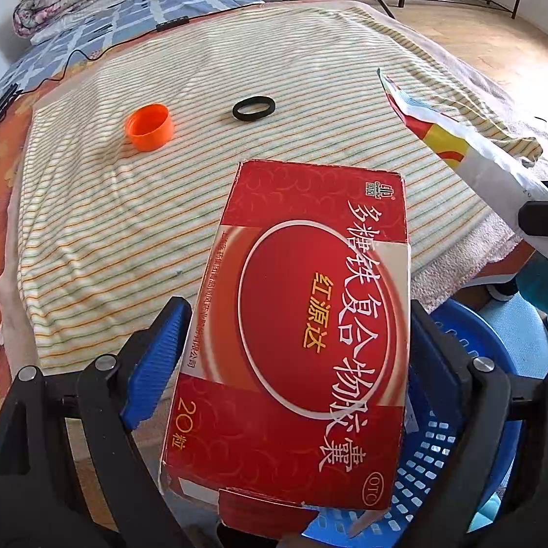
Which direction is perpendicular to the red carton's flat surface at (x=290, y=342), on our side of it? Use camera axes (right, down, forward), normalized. (-0.06, -0.44, -0.89)
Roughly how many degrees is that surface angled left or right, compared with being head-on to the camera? 0°.
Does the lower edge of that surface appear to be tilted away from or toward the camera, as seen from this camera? Toward the camera.
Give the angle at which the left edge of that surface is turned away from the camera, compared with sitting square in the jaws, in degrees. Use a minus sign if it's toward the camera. 1
